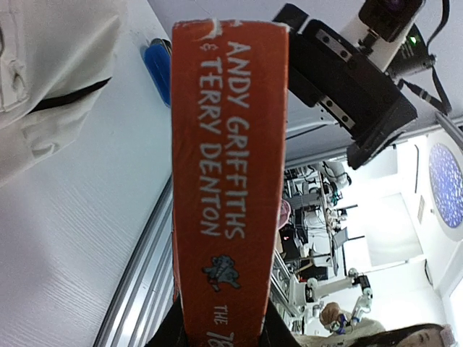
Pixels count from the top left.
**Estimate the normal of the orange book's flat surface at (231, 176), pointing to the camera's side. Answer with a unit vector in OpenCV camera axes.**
(-0.04, 0.26, -0.97)

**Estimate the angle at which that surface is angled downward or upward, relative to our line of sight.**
Down by 16 degrees

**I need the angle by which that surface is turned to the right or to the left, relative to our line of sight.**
Left by 3 degrees

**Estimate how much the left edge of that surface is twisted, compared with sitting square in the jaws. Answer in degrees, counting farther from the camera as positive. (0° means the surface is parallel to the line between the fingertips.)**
4

